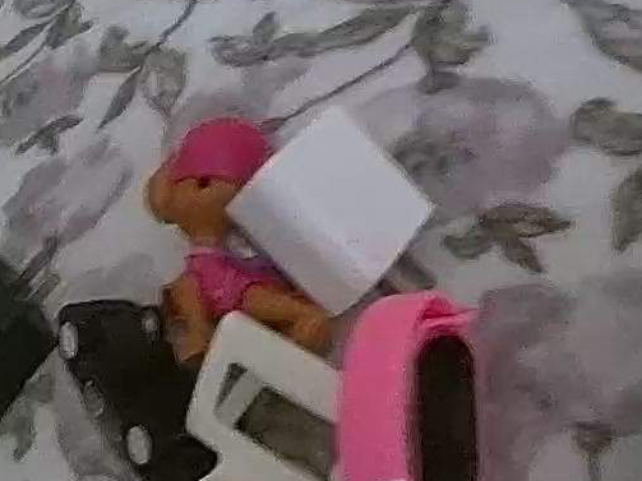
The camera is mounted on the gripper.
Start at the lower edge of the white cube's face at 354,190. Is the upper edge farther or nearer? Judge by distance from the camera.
farther
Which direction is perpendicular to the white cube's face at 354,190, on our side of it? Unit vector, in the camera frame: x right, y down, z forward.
x=0.48, y=-0.41, z=-0.78
